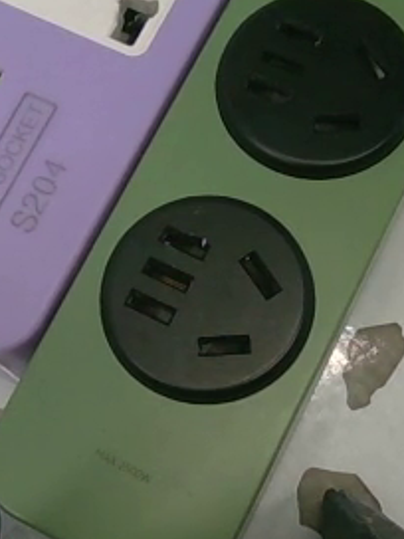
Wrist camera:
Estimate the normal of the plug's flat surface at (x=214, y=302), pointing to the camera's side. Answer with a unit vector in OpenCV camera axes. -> (-0.06, -0.34, -0.94)
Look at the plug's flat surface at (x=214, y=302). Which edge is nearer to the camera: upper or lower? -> lower
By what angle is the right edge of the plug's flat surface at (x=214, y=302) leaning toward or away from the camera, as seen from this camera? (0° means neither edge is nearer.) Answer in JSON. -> {"direction": "toward", "degrees": 3}
